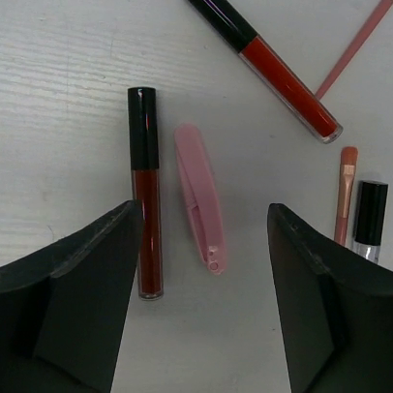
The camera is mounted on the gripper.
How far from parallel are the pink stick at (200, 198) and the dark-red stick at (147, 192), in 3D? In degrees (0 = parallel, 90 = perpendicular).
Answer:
10°.
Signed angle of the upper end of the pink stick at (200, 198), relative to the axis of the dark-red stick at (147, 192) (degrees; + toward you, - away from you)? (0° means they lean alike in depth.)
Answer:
-1
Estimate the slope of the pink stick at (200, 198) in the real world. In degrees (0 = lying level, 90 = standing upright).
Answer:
1°.
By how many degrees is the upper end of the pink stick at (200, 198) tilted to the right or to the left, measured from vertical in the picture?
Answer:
Left by 13°.
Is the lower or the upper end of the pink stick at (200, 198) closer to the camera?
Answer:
Upper.
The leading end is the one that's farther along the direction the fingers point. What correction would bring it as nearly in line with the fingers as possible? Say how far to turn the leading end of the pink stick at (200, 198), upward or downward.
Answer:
Turn it down by 48°.
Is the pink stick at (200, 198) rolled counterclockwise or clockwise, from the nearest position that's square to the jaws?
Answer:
CCW.
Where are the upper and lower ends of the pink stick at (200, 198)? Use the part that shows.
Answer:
(183, 124) and (218, 274)
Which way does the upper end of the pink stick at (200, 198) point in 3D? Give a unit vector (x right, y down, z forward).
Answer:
[-0.22, -0.95, -0.21]
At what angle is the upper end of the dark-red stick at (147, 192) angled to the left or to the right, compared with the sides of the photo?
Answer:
Left by 4°.
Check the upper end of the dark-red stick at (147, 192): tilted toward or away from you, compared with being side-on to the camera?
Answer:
Toward.
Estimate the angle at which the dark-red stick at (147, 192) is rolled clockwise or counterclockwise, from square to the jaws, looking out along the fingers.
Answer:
CCW by 3°.
